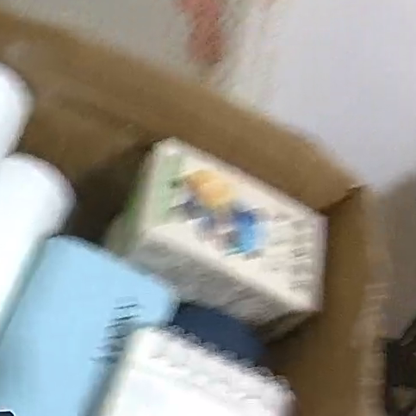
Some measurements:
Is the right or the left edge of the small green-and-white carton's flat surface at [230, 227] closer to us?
Left
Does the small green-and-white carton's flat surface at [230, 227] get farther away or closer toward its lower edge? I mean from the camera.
Closer
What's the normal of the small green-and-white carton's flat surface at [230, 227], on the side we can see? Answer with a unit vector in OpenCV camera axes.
x=0.43, y=-0.49, z=-0.76
